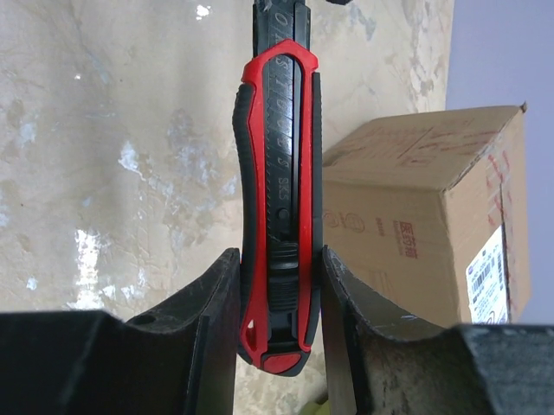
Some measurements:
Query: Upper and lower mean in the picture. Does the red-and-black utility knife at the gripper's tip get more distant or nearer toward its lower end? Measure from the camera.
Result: More distant.
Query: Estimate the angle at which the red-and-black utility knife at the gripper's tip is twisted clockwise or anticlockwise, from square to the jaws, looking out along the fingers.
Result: 1 degree anticlockwise.
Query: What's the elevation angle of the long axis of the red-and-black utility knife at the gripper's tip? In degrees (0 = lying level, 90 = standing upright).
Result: 4 degrees.
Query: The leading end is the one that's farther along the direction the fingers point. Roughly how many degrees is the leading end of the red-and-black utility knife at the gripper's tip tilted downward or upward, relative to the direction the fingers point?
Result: 54 degrees up.
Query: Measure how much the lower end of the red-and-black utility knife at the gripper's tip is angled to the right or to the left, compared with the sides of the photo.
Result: 1 degree right.
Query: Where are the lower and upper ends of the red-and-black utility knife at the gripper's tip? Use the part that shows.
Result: (283, 375) and (277, 0)
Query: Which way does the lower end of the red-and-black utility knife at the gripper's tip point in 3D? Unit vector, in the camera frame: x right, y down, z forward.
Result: x=0.02, y=0.97, z=0.24
